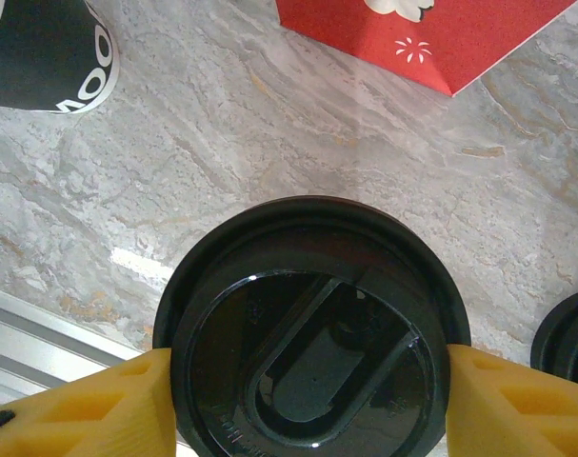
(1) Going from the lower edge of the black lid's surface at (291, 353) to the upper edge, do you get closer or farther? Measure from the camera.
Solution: closer
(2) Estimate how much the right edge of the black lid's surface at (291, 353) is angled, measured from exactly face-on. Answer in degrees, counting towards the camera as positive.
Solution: 8
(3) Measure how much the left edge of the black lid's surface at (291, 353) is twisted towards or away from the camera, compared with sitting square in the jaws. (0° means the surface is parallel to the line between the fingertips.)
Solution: 5° away from the camera
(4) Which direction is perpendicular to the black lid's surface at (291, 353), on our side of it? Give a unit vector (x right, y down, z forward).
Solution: (-0.13, 0.13, -0.98)
